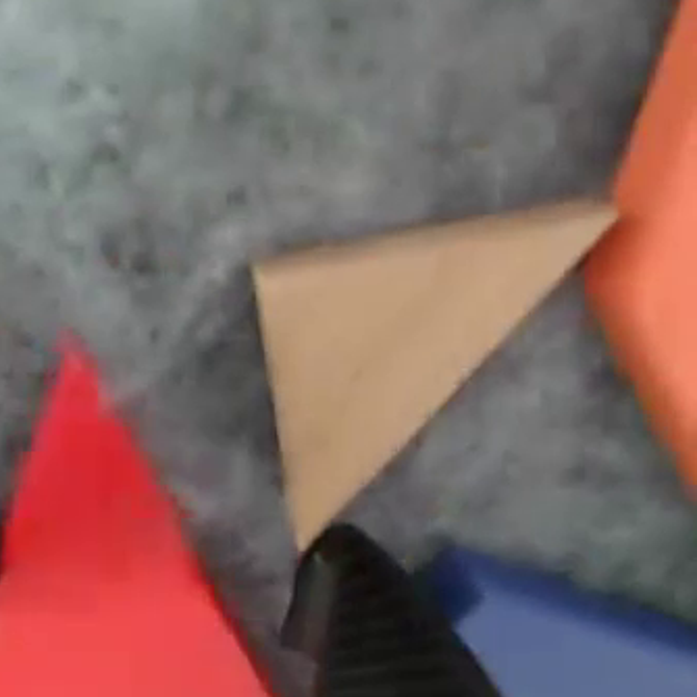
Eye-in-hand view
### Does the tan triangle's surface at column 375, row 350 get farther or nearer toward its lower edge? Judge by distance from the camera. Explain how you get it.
Normal (right, down, forward): [0.15, 0.37, -0.92]
Result: Farther.

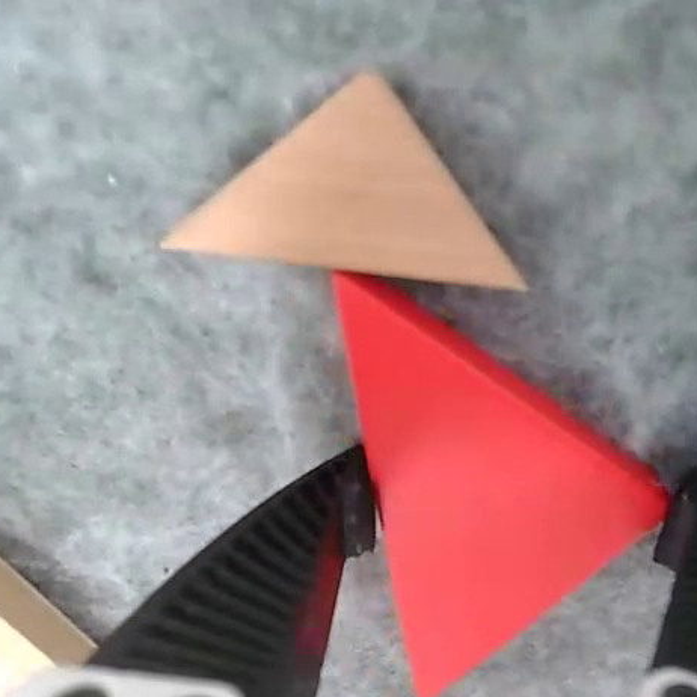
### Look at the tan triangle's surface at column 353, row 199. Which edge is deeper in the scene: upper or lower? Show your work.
Normal (right, down, forward): [-0.12, 0.49, -0.86]
Result: The lower edge.

